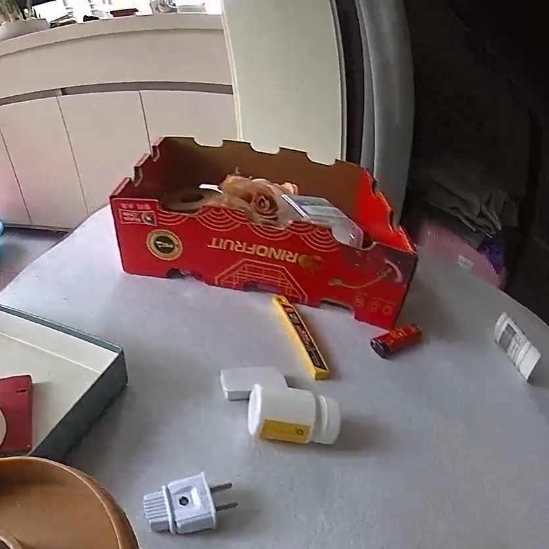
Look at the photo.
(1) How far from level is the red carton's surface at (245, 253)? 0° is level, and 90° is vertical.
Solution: 88 degrees
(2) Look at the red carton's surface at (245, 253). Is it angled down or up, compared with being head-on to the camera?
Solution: Down
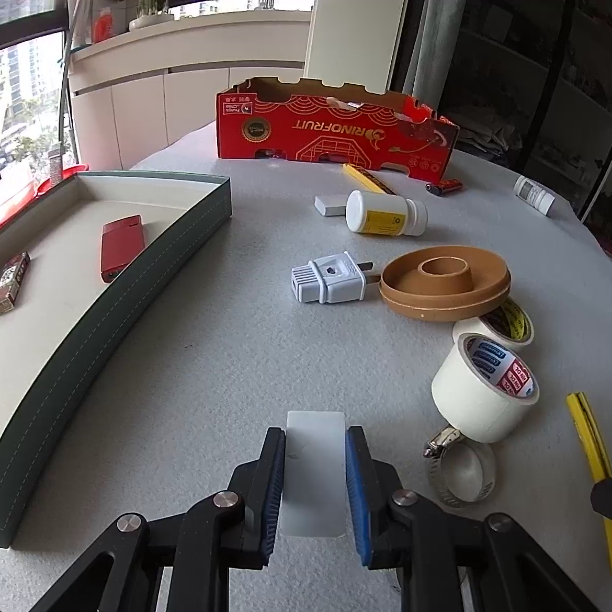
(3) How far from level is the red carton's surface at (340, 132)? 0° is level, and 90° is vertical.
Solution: 88 degrees
